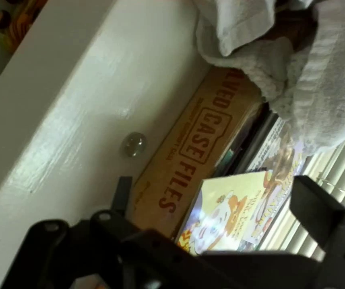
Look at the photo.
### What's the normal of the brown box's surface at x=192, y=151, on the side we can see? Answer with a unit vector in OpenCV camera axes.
x=-0.33, y=-0.35, z=-0.88

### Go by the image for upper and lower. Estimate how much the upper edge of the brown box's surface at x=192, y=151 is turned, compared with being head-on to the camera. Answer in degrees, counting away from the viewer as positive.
20

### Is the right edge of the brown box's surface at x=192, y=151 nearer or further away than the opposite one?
nearer

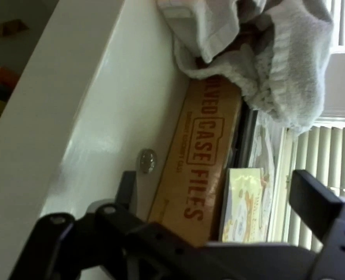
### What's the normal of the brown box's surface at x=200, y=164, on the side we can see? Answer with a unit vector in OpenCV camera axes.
x=-0.28, y=-0.46, z=-0.84

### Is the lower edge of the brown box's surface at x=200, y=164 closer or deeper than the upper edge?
closer

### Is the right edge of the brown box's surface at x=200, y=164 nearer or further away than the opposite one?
nearer

